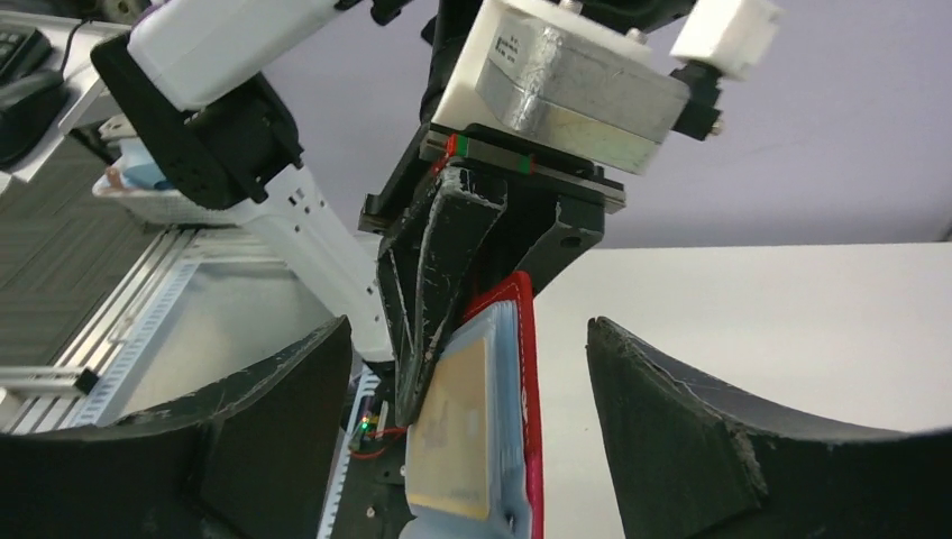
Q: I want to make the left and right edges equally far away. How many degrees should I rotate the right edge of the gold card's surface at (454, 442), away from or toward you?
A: turn it 69° away from me
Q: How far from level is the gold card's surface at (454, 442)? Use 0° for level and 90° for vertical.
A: 63°
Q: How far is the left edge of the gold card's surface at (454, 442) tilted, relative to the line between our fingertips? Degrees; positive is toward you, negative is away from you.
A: -67
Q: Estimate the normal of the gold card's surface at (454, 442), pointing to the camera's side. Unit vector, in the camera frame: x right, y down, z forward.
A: (-0.92, -0.18, -0.35)
